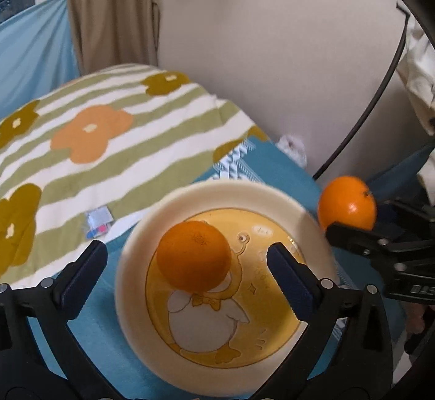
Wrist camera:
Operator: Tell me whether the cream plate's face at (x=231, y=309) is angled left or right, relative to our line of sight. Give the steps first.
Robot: Normal (right, down, forward): [0.20, -0.51, -0.84]
Result: Right
